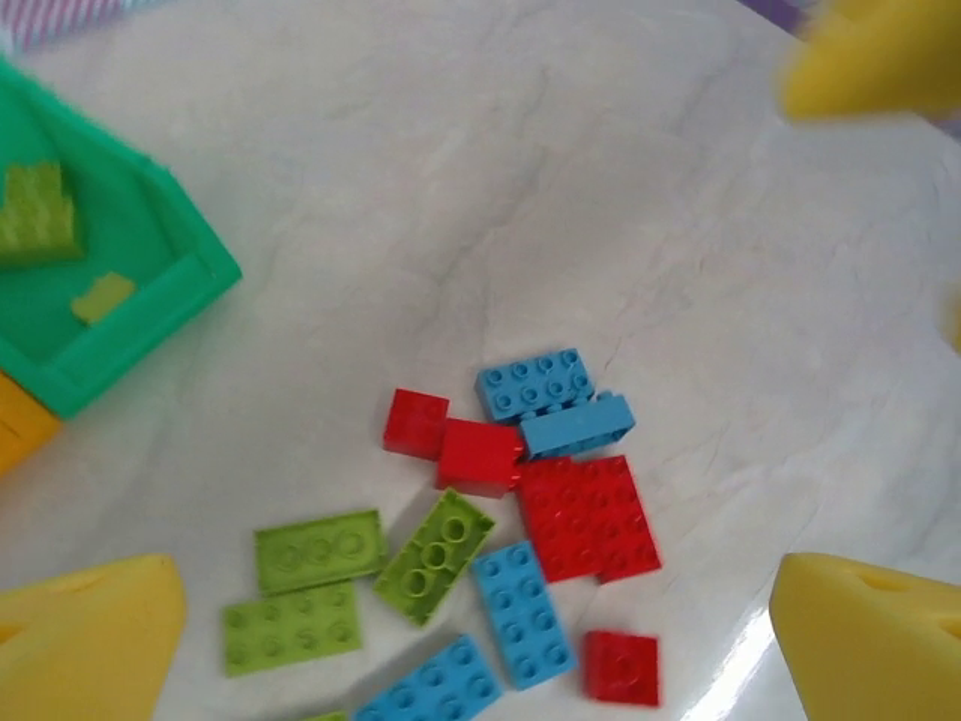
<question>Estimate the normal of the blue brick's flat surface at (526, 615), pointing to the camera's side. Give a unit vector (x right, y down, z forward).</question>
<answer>x=0.14, y=-0.45, z=-0.88</answer>
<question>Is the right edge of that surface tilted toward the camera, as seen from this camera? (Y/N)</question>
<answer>N</answer>
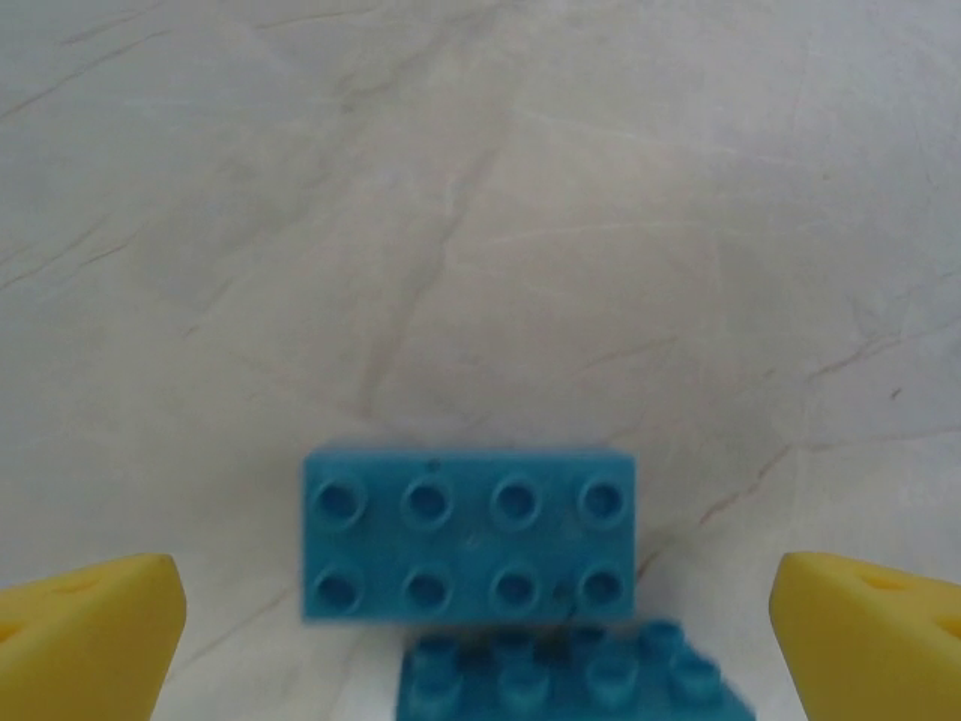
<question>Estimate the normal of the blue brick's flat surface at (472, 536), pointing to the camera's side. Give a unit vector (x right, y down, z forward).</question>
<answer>x=0.07, y=-0.02, z=-1.00</answer>
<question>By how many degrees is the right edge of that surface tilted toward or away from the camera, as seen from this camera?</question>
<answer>Away by 3°</answer>
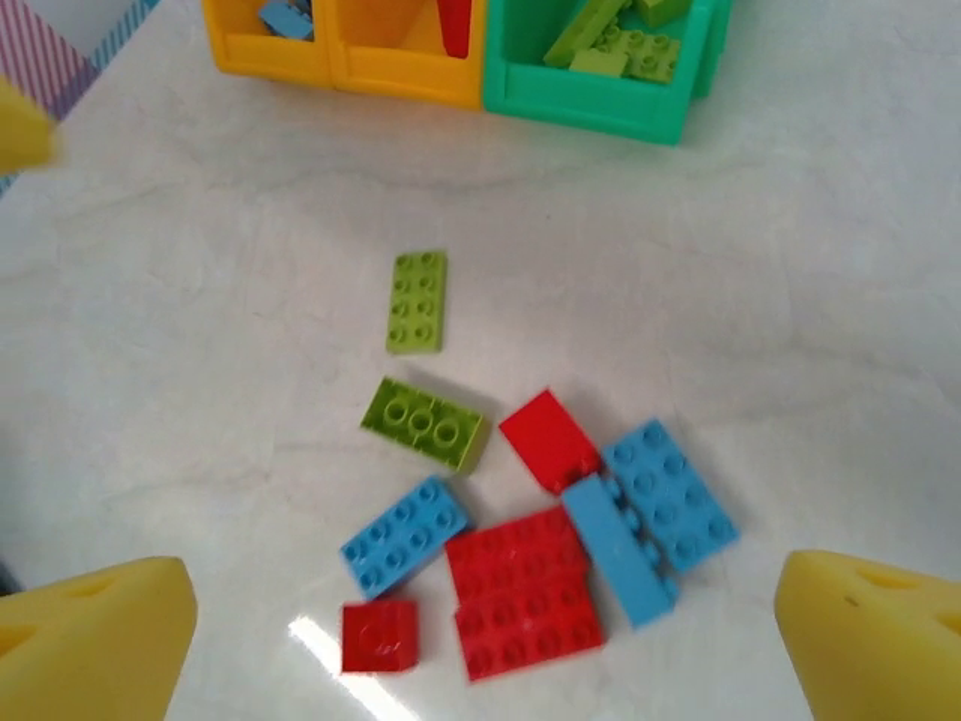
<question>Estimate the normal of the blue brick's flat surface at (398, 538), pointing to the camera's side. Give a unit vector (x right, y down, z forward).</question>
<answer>x=-0.28, y=-0.33, z=-0.90</answer>
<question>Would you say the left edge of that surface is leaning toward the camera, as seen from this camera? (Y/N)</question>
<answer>N</answer>
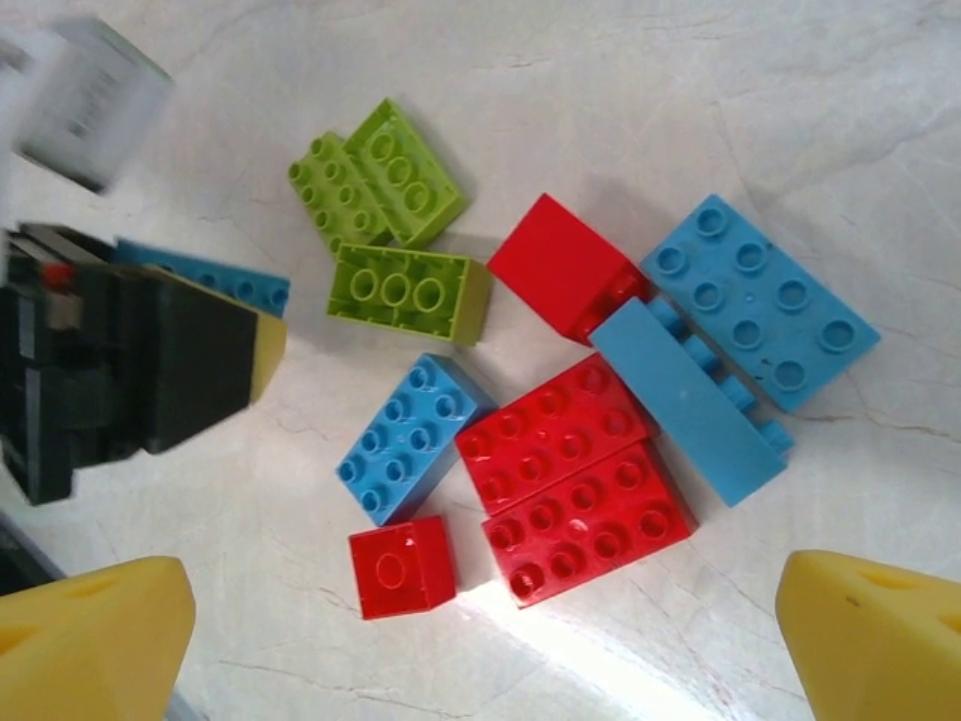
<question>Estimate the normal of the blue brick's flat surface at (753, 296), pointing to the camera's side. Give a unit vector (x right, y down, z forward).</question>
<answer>x=-0.44, y=-0.13, z=-0.89</answer>
